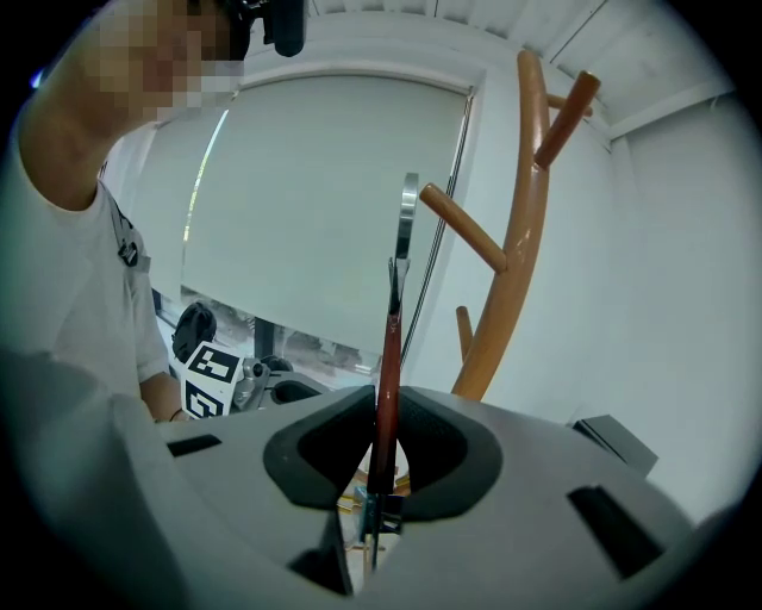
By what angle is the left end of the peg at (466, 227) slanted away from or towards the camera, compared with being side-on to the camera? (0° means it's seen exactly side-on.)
5° towards

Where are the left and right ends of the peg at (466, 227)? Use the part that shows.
(423, 188) and (505, 269)

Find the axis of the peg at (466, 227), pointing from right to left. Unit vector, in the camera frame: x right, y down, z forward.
[-0.74, -0.68, -0.03]

